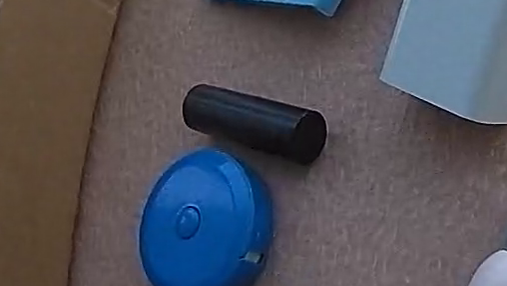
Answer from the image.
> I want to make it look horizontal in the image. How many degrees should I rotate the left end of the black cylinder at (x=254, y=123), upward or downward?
turn it downward by 17 deg
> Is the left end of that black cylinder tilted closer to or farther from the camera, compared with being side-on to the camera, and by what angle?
farther from the camera by 42 deg
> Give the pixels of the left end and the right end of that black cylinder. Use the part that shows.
(x=183, y=101) and (x=325, y=144)
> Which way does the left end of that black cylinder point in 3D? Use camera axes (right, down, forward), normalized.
(-0.73, -0.23, 0.65)
